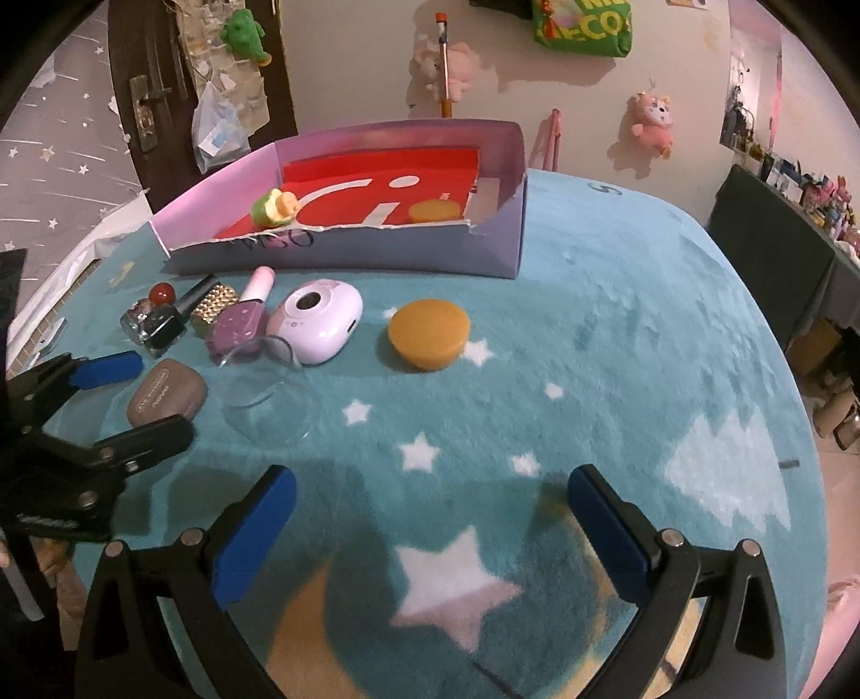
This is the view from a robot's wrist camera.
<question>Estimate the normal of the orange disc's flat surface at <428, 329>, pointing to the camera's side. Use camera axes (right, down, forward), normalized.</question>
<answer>(-0.11, -0.61, -0.78)</answer>
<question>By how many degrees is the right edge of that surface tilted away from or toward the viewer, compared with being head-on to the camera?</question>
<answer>toward by 9°</answer>
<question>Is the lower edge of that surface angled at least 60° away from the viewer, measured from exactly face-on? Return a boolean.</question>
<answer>false</answer>
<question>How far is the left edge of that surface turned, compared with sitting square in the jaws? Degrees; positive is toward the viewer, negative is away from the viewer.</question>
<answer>-6</answer>
